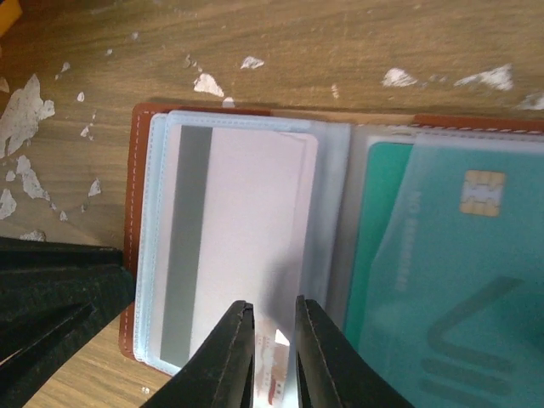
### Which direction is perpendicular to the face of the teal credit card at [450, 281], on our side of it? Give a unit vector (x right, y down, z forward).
x=-0.43, y=0.04, z=-0.90

